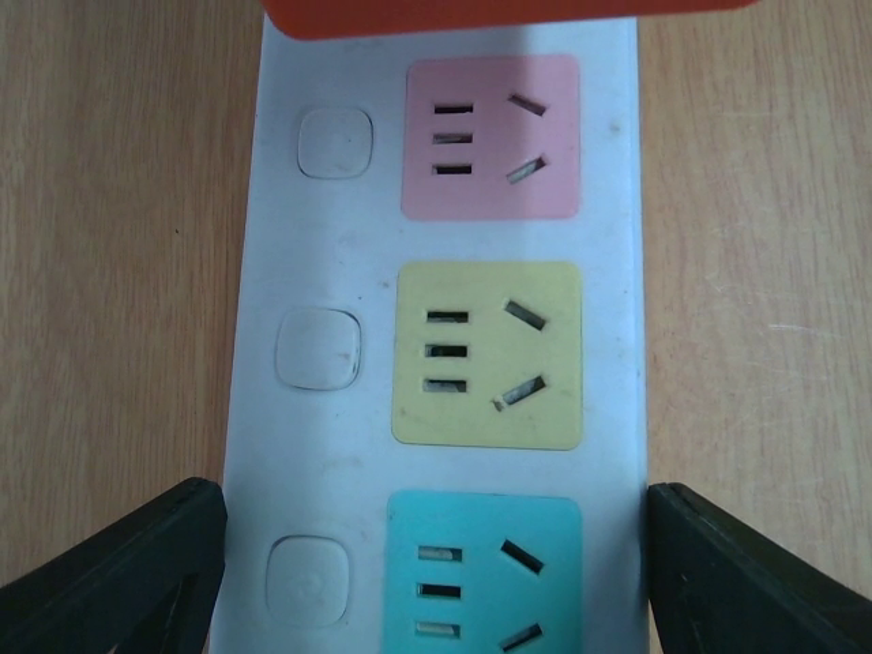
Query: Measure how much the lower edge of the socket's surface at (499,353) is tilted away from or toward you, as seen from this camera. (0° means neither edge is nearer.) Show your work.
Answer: Normal (right, down, forward): x=-0.10, y=-0.13, z=-0.99
Result: 5° toward
